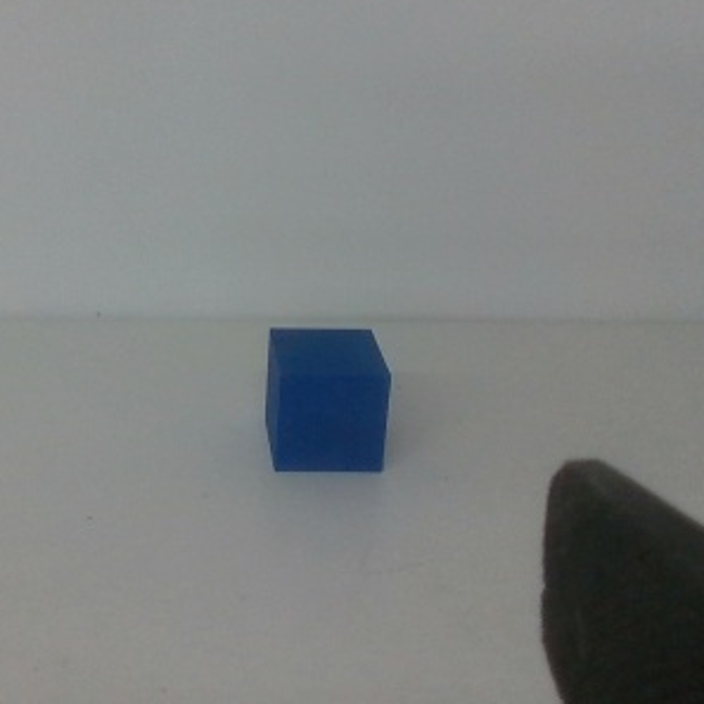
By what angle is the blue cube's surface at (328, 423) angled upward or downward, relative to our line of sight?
33 degrees down
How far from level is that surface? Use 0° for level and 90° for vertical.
86 degrees
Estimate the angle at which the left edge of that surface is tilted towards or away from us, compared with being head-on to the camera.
7 degrees towards
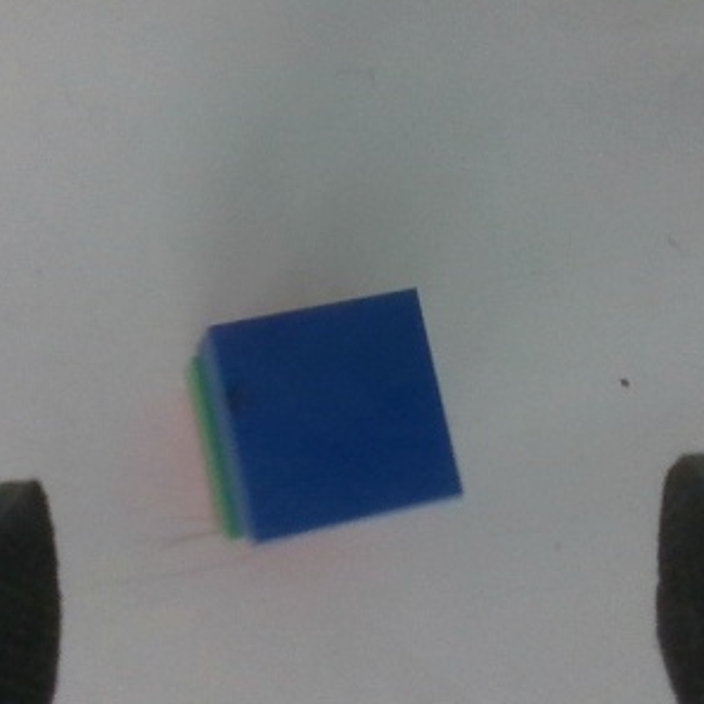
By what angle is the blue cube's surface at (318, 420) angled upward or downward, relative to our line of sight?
1 degree up
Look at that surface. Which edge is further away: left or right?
Right
